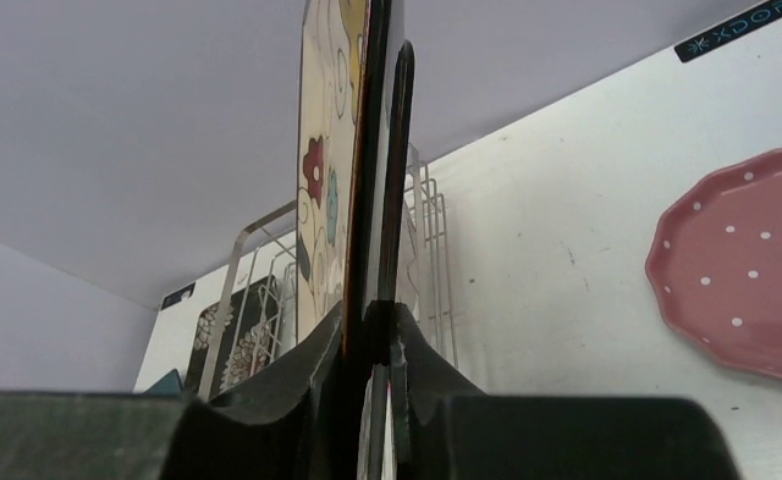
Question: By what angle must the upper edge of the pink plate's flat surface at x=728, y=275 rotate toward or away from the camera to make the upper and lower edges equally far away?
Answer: Turn it 27 degrees toward the camera.

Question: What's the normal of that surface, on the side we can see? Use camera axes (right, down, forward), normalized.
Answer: x=-0.59, y=-0.50, z=-0.64

